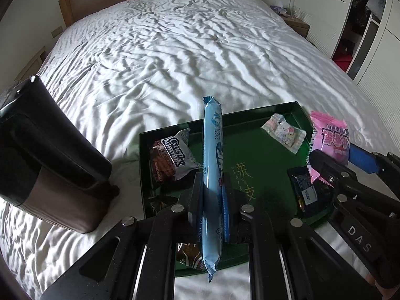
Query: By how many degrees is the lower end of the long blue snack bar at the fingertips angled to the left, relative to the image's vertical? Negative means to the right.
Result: 1
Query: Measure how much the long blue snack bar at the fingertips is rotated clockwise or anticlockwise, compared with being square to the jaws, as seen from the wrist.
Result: Clockwise by 1°
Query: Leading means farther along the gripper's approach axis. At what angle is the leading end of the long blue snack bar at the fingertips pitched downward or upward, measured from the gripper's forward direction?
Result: Upward by 53°
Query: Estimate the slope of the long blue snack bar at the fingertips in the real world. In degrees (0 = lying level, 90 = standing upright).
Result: 11°
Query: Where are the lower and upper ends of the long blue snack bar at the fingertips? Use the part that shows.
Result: x=211, y=281 and x=214, y=96
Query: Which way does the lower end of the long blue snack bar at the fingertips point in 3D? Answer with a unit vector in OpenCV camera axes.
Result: x=-0.04, y=0.96, z=-0.29
